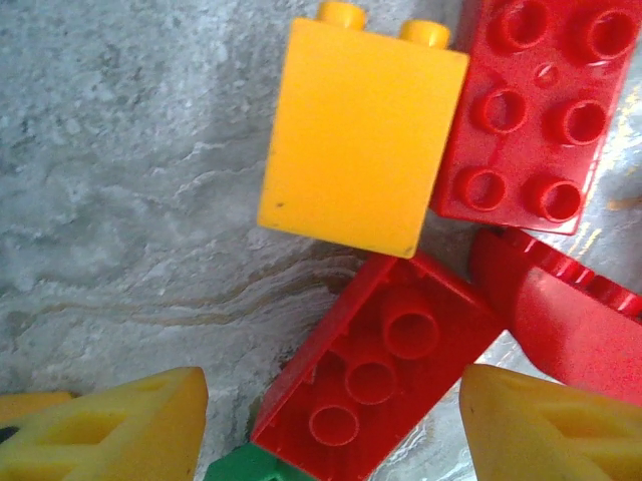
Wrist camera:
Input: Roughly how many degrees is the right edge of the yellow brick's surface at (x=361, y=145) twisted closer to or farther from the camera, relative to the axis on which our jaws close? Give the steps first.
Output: Normal (right, down, forward): x=-0.06, y=0.26, z=-0.96
Line between the fingertips: x=1.00, y=0.00, z=-0.03
Result: 2 degrees closer
